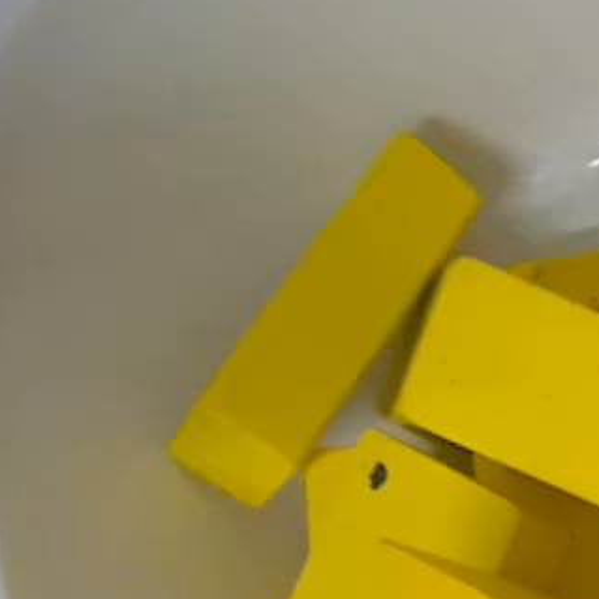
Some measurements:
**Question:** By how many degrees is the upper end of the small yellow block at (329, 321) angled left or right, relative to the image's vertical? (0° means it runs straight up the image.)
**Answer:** Right by 35°.

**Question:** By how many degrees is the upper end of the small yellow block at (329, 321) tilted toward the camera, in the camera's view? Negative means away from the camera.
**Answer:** 7

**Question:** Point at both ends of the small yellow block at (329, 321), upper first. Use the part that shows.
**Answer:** (442, 159) and (214, 486)

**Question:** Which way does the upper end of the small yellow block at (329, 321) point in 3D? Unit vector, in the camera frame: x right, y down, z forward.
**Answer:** [0.57, -0.81, -0.12]

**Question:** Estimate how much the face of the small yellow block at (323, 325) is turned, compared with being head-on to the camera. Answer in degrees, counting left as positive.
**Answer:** 29

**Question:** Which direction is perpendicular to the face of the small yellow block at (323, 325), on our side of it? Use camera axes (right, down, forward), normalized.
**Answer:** [-0.49, -0.18, -0.85]

